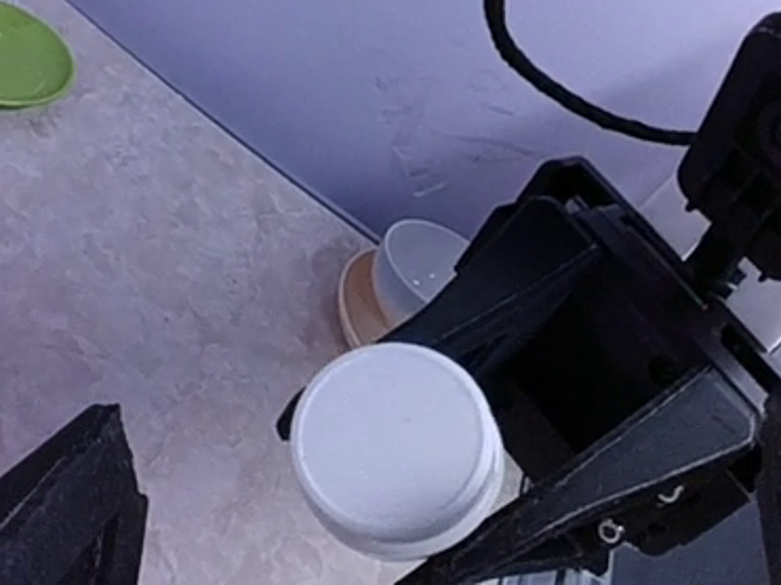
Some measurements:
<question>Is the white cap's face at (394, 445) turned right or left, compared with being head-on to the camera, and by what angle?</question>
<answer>Left by 4 degrees.</answer>
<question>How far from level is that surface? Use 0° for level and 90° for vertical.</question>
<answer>46 degrees.</answer>
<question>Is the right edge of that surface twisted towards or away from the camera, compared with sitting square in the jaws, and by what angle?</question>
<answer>0 degrees.</answer>
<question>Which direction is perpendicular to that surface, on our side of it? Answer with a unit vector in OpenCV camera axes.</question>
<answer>x=-0.08, y=-0.32, z=-0.94</answer>
